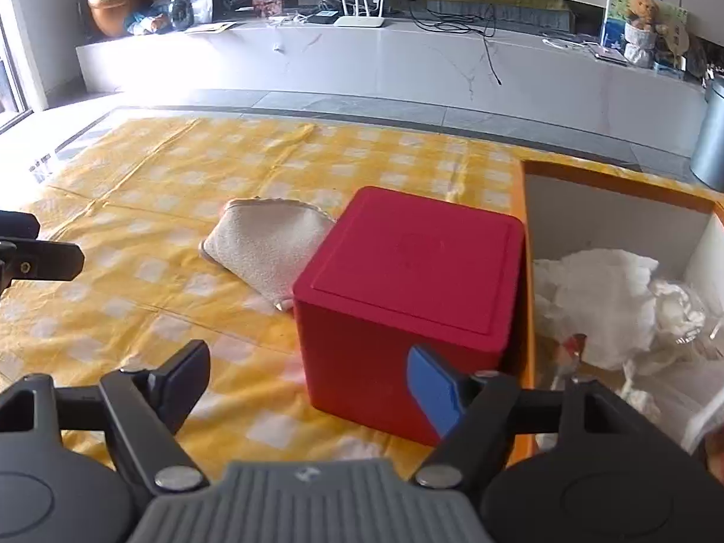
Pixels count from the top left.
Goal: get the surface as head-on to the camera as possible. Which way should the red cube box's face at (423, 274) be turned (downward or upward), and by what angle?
turn it 45 degrees down

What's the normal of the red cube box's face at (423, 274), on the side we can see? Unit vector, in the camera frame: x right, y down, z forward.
(-0.01, -0.71, -0.71)

